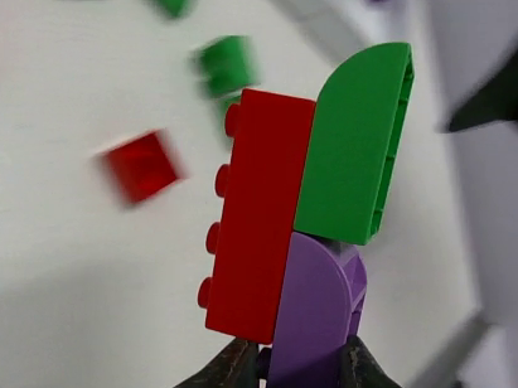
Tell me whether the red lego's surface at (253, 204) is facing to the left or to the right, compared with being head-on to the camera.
left
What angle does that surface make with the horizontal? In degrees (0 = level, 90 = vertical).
65°
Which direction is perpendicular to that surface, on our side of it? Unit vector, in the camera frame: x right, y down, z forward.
x=-0.26, y=0.00, z=-0.97
